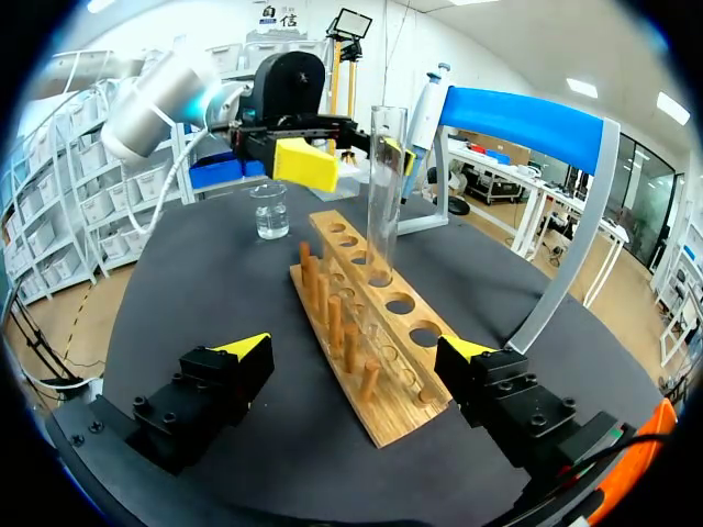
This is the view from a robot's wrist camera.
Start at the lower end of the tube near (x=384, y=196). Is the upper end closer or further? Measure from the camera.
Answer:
closer
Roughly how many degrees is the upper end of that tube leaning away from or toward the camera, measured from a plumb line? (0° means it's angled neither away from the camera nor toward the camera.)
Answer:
3° toward the camera
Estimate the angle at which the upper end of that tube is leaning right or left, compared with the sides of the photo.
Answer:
4° right
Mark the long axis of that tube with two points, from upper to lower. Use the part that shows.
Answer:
(x=389, y=107) and (x=377, y=286)
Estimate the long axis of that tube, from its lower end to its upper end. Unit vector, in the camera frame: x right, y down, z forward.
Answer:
(-0.01, -0.77, -0.64)
